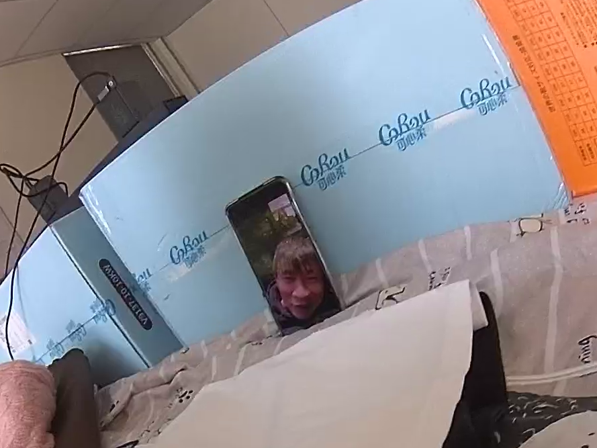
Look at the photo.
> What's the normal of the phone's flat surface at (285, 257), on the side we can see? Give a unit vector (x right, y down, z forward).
(-0.40, 0.03, -0.92)
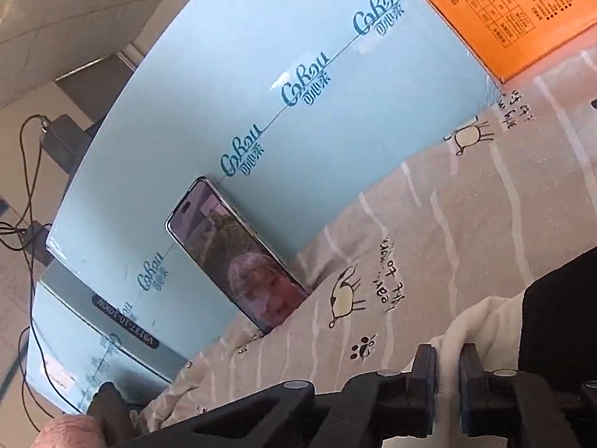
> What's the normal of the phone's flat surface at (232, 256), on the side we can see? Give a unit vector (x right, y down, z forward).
(-0.35, 0.29, -0.89)
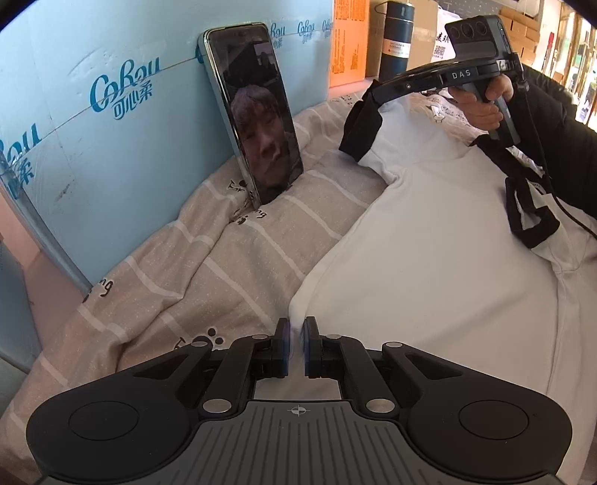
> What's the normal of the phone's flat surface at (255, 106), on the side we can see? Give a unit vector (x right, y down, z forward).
(0.83, 0.18, -0.52)
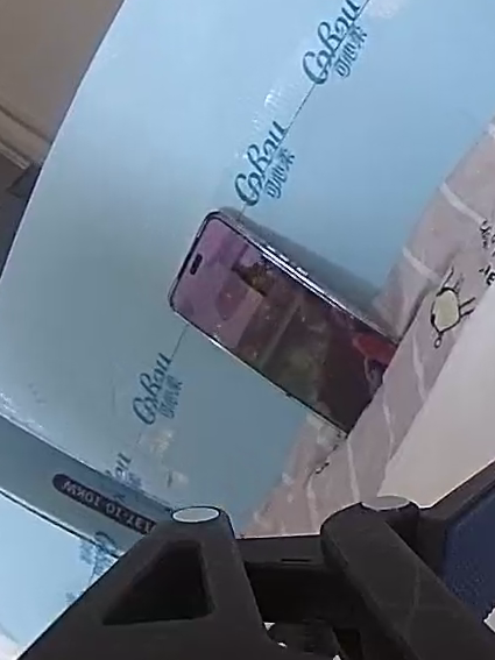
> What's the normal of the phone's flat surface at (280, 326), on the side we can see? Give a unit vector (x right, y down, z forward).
(-0.39, 0.30, -0.87)
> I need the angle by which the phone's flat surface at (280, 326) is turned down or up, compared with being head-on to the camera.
18° down
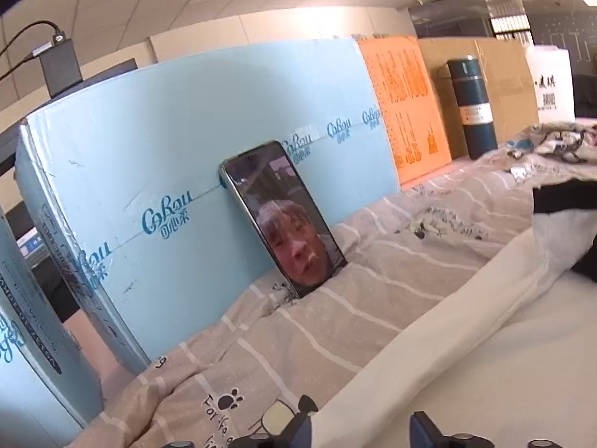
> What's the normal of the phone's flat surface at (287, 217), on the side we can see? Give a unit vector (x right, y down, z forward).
(0.52, -0.26, -0.81)
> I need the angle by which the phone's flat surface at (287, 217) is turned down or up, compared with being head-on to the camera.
19° up
